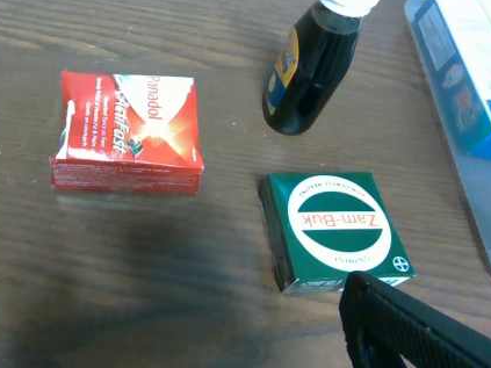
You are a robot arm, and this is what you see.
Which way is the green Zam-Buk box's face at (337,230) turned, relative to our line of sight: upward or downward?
Up.
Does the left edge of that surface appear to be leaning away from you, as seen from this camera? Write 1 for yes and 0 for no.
0
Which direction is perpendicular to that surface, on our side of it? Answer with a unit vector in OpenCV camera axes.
(0.26, -0.49, -0.83)
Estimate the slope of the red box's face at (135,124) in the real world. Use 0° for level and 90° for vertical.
6°.
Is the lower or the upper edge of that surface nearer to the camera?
Lower.
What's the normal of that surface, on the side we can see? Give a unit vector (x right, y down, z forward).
(0.34, -0.42, -0.84)
